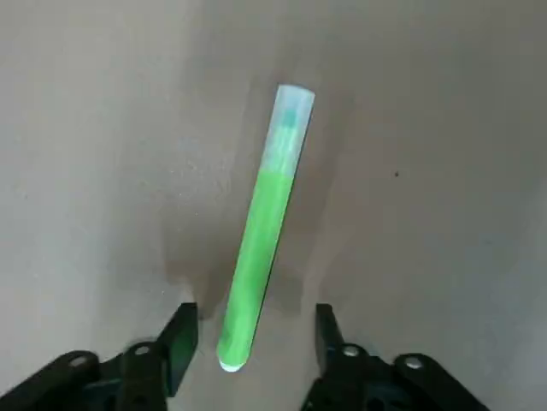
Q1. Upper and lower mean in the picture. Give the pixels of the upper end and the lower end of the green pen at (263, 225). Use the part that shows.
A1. (298, 86) and (227, 371)

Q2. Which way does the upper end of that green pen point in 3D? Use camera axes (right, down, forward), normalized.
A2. x=0.24, y=-0.96, z=-0.12

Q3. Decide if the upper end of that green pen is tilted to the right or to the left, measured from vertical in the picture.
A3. right

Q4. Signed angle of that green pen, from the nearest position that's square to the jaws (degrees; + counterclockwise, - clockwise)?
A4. -14

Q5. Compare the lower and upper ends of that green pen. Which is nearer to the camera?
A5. upper

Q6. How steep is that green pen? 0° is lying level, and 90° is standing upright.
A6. 5 degrees

